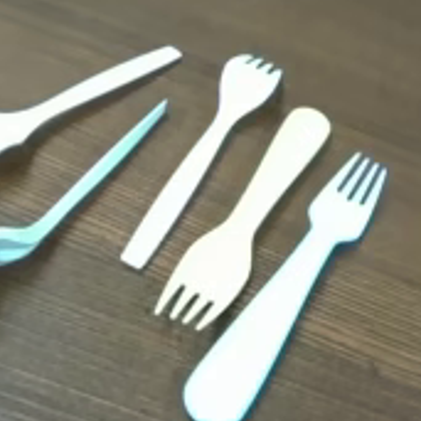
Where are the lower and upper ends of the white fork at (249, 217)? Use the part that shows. (178, 328) and (317, 111)
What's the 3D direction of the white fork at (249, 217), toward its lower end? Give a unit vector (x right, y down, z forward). x=-0.41, y=0.58, z=-0.71
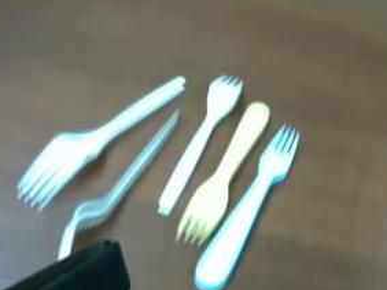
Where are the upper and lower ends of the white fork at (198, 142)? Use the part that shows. (234, 76) and (160, 213)
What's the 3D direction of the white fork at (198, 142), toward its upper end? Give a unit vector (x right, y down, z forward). x=0.36, y=-0.70, z=0.61
